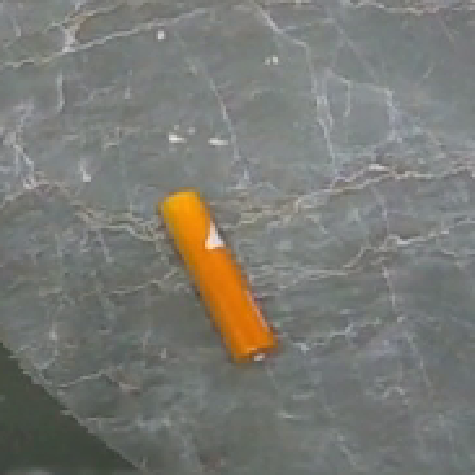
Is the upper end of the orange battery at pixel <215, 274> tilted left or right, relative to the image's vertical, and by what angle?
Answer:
left by 27 deg
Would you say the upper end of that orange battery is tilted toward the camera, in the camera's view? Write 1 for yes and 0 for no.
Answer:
0
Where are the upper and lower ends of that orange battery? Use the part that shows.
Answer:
<173, 192> and <259, 359>
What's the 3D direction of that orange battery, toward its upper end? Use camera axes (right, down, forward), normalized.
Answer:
[-0.43, -0.84, 0.34]
